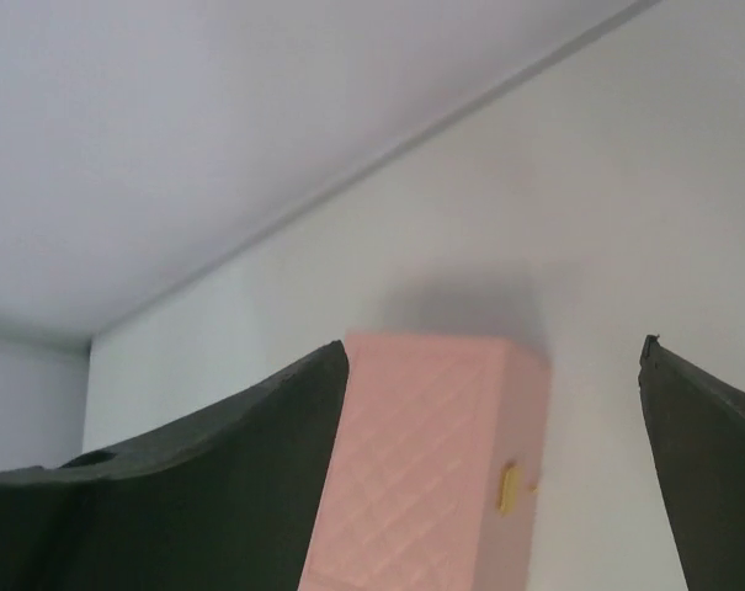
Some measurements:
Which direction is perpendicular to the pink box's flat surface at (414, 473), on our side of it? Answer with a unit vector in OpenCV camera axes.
[-0.64, -0.32, -0.70]
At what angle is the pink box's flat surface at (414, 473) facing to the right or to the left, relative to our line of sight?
Left by 36°
